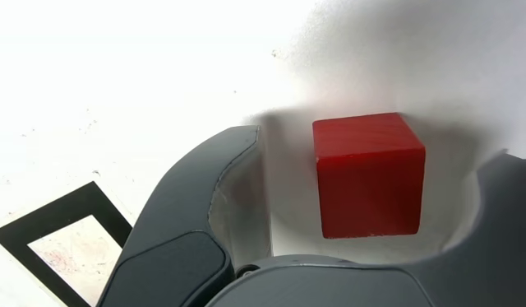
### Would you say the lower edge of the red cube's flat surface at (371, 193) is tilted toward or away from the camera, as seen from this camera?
away

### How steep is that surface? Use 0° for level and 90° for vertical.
2°

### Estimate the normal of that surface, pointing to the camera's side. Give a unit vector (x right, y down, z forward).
(-0.09, 0.41, -0.91)

